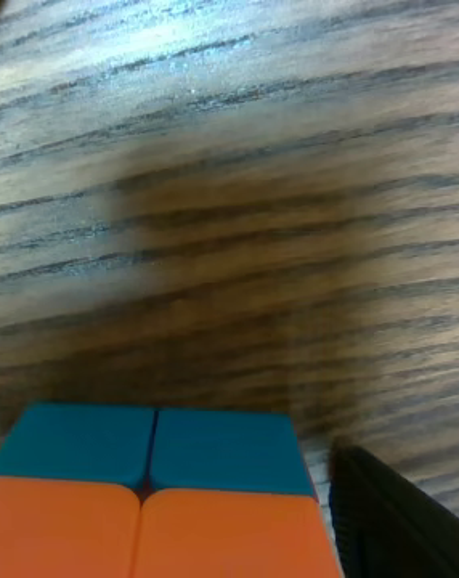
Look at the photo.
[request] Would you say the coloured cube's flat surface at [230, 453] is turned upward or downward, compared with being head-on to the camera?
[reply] up
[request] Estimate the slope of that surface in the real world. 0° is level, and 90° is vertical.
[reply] 88°
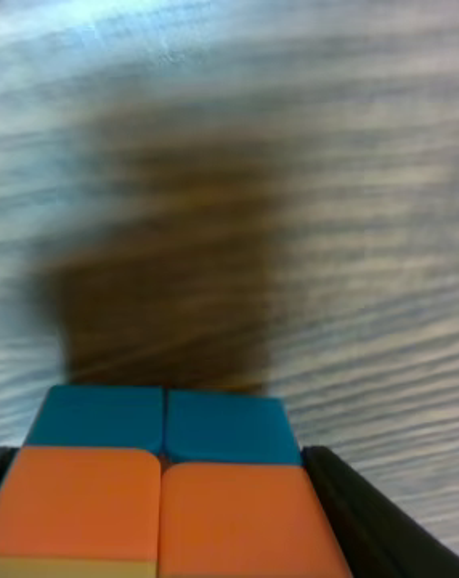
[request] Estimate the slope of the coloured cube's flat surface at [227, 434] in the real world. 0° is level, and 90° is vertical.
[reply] 90°
